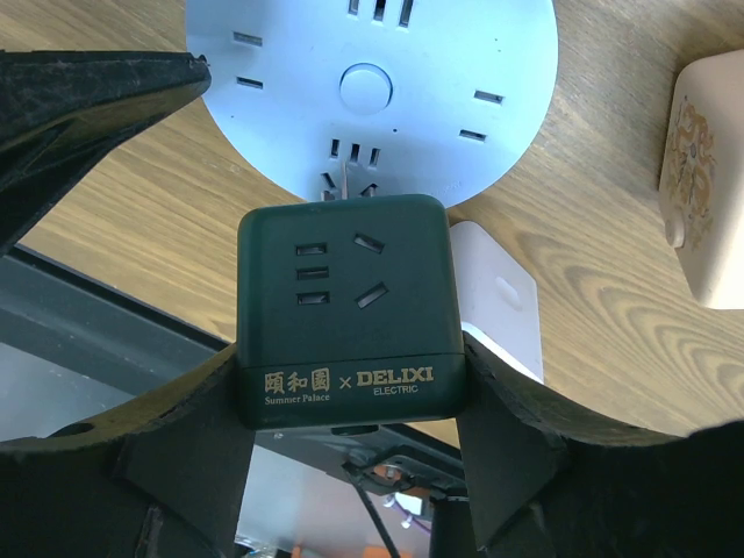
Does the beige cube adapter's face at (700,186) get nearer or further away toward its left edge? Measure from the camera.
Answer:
further away
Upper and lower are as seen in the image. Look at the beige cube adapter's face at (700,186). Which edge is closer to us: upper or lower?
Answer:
the upper edge
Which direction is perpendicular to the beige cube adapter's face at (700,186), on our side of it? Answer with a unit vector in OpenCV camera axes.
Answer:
(-0.95, 0.08, 0.32)
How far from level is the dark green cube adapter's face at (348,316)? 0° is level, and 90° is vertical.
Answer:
62 deg
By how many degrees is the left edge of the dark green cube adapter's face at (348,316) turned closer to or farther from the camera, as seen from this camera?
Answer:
farther from the camera by 5 deg
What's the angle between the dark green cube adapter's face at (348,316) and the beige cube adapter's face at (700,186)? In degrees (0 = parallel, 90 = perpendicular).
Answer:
73 deg
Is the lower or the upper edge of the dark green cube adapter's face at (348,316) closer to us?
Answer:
the lower edge
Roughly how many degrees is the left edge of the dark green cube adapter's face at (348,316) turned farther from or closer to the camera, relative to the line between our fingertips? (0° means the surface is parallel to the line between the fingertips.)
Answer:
farther from the camera by 1 deg
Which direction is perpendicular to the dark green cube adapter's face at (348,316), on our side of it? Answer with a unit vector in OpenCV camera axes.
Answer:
(-0.03, -0.26, -0.97)
